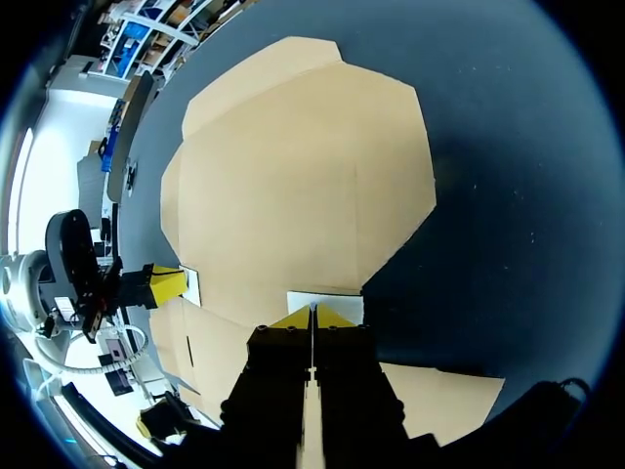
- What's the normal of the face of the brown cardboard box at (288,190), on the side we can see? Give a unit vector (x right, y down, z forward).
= (-0.48, 0.00, -0.88)
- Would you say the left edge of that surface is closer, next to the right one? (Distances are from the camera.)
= nope
